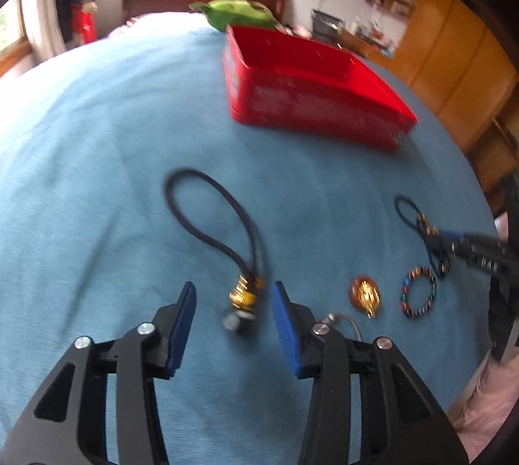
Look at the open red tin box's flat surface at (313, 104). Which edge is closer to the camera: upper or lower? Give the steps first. Normal (right, down, forward): (0.12, 0.89, -0.43)
Result: upper
